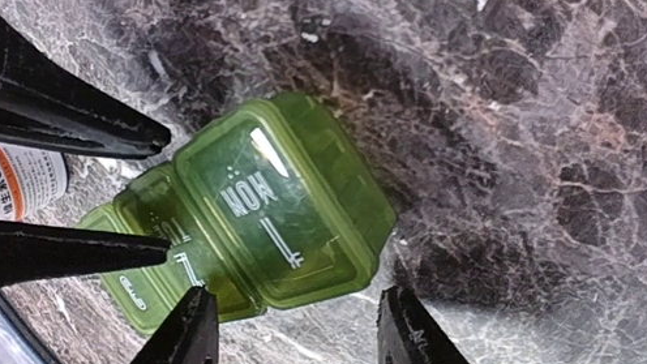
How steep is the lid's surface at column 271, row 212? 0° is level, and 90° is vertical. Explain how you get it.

Normal (right, down, forward): (-0.37, 0.36, -0.86)
Up: (-0.40, 0.43, -0.81)
Result: 5 degrees.

